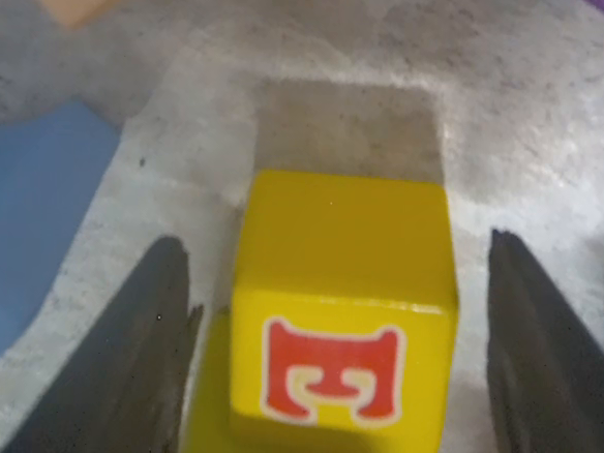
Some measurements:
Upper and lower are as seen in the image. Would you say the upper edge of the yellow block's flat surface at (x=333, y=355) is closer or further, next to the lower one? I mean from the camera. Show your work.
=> Normal (right, down, forward): (-0.11, 0.69, -0.71)
Result: closer
